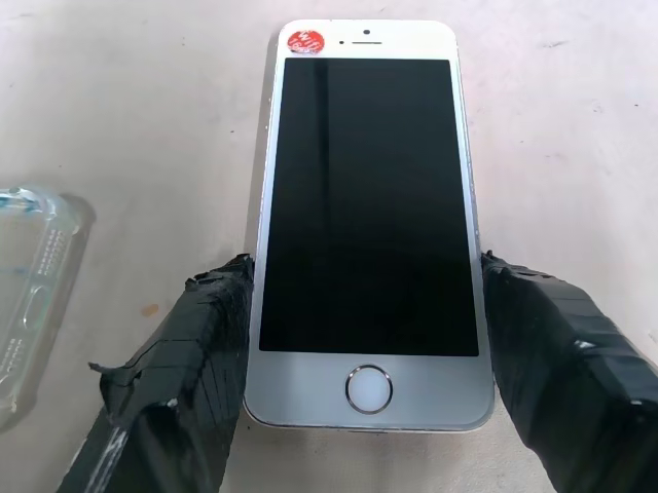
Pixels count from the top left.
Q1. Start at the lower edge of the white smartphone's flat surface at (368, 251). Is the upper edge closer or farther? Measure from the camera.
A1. farther

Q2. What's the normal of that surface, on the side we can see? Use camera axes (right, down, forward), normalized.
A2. [-0.02, -0.37, -0.93]

